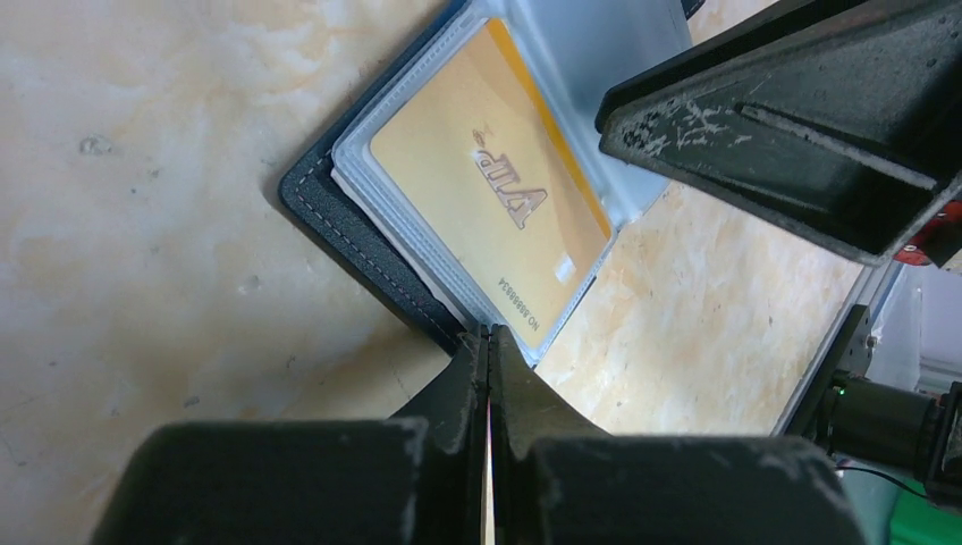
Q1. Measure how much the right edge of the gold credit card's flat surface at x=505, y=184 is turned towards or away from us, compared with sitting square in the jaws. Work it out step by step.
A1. Normal (right, down, forward): [0.61, 0.13, -0.78]
Line between the fingertips: [1.00, 0.00, -0.02]
Result: away by 39 degrees

